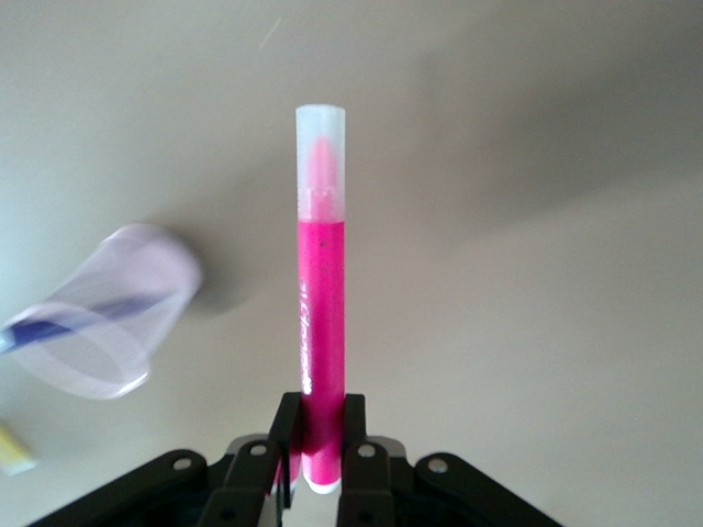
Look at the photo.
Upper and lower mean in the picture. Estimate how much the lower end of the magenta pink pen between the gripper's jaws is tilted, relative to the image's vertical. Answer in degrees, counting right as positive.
1
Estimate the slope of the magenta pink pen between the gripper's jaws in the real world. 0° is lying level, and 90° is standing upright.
27 deg
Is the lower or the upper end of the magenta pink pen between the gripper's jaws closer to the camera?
Upper
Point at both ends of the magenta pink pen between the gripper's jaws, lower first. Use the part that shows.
column 324, row 492 and column 320, row 105
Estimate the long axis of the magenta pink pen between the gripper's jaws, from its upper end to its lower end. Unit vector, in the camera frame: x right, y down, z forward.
x=0.00, y=0.99, z=0.17
